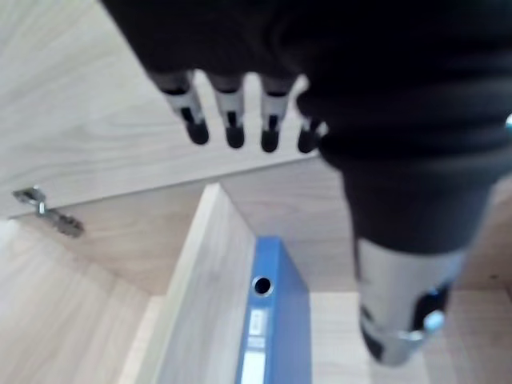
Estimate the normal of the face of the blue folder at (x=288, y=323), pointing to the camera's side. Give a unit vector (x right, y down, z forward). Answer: x=0.92, y=-0.16, z=-0.36
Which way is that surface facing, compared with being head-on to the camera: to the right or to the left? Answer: To the right.
